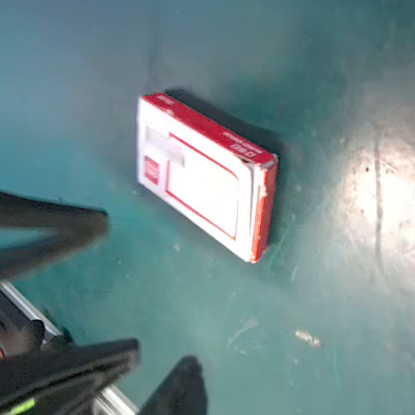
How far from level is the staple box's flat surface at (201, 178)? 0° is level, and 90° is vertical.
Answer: 2 deg
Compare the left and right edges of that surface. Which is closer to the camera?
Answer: Right
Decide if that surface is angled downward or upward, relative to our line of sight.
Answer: Down
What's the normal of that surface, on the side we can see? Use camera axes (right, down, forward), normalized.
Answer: [-0.77, 0.31, -0.56]
